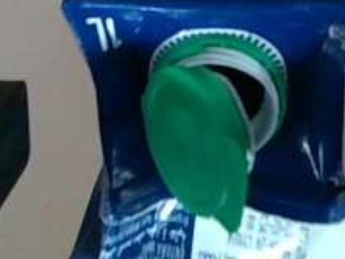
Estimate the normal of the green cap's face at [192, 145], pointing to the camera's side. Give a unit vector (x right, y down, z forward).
[-0.66, 0.38, -0.65]
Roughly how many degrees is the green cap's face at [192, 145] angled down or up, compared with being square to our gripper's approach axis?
Down by 1 degree.
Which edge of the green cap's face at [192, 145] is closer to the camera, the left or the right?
Right.
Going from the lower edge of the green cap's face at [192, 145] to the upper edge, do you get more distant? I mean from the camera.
No.
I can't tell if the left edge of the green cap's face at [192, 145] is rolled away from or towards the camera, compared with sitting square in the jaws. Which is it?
Away.
